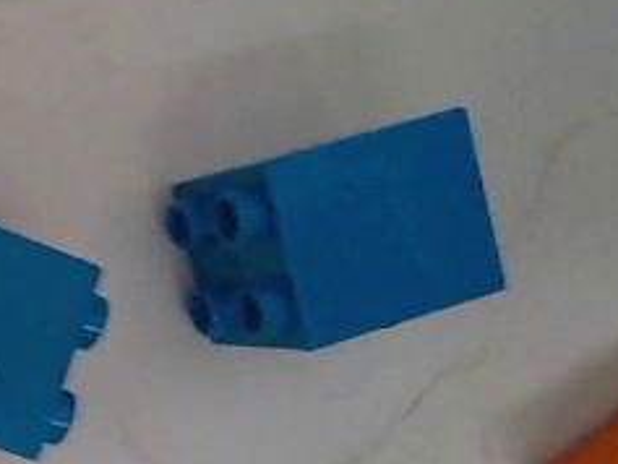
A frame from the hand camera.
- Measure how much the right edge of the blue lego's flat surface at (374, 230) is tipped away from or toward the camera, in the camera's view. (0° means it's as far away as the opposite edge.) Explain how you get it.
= Normal (right, down, forward): [0.56, -0.07, -0.83]
Result: Away from the camera by 37°
